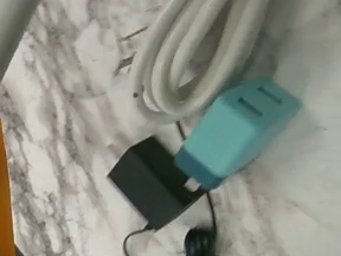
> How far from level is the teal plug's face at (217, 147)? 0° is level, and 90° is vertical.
10°
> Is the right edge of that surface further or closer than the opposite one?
Closer
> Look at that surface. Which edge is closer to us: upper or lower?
Upper
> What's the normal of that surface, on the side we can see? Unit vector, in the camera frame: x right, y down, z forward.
[-0.63, 0.16, -0.76]
